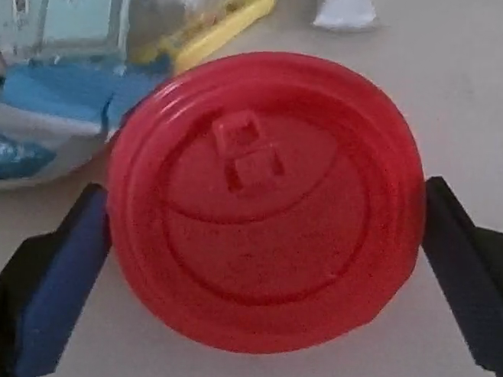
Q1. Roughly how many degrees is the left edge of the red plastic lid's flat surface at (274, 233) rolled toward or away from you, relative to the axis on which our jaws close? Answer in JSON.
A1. {"direction": "away", "degrees": 2}

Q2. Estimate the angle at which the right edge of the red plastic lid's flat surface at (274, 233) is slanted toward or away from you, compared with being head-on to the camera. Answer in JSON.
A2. {"direction": "toward", "degrees": 1}

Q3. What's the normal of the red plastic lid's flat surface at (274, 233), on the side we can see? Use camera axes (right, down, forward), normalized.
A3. x=-0.06, y=-0.10, z=-0.99

